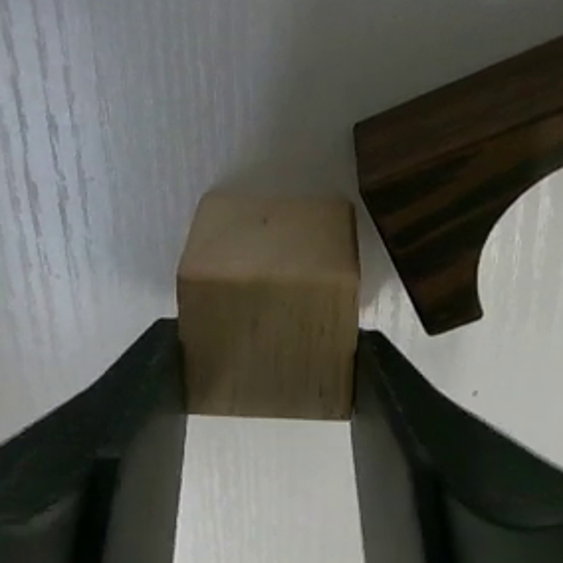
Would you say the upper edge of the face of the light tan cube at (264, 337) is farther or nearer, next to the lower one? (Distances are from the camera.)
Nearer.
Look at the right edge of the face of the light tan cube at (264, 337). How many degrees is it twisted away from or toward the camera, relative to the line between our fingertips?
3° toward.
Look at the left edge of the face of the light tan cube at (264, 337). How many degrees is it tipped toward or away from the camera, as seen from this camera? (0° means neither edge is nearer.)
4° away.
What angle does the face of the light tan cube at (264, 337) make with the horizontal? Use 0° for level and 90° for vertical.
3°.
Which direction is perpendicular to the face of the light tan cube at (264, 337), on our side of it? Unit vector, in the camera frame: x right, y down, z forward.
(-0.04, 0.47, -0.88)
